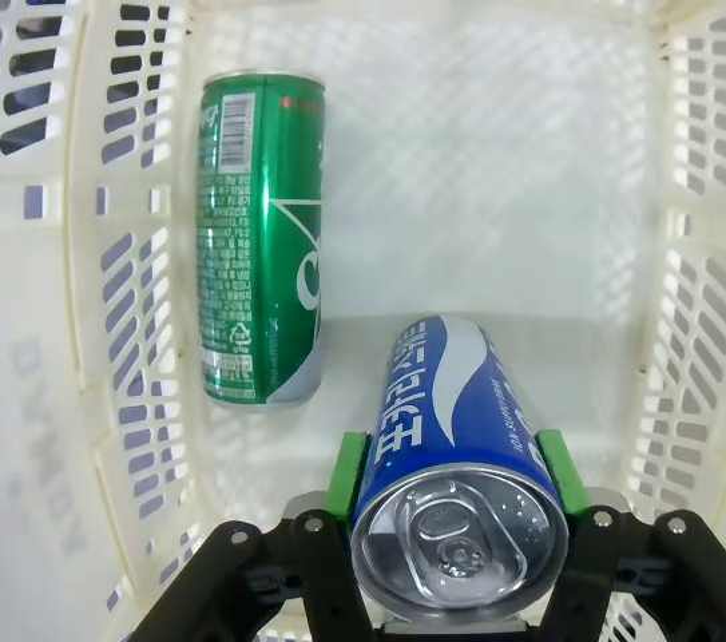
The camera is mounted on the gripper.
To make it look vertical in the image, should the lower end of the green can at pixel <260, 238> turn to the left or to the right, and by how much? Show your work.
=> Ends: lower <268, 407>; upper <265, 70>
Result: 0 degrees.
